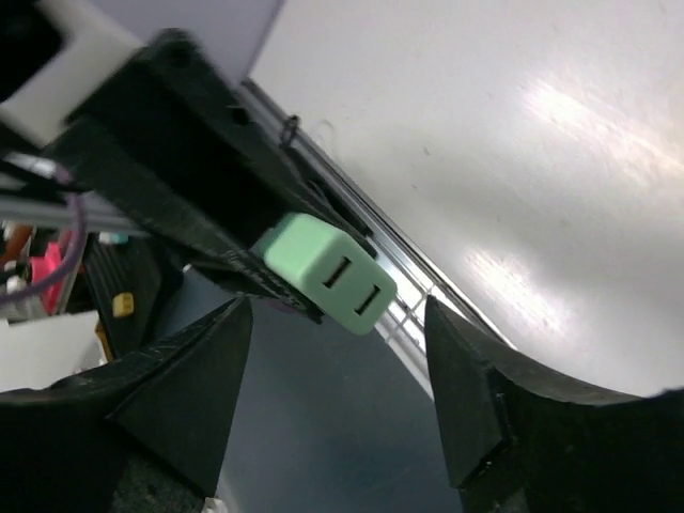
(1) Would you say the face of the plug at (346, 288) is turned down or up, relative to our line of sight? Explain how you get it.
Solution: Normal (right, down, forward): [0.44, 0.31, -0.84]
Result: down
